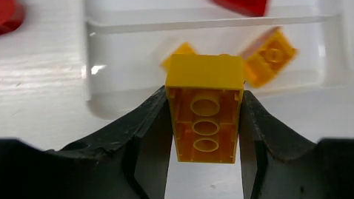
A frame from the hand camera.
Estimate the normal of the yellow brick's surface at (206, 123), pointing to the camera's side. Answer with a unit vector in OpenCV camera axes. x=-0.14, y=0.73, z=-0.67
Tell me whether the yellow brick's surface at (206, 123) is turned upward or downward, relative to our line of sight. down
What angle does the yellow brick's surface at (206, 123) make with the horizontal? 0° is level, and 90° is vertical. 48 deg
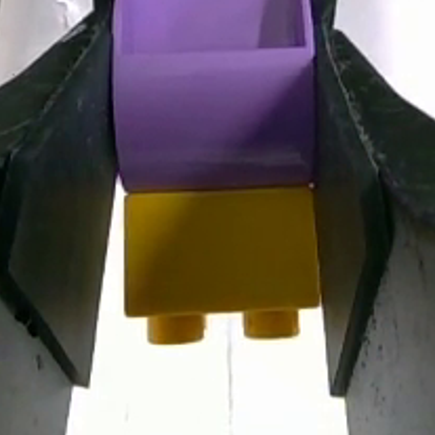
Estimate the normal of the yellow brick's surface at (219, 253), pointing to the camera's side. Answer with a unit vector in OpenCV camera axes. x=-0.04, y=0.19, z=-0.98
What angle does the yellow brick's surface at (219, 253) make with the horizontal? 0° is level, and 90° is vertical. 45 deg
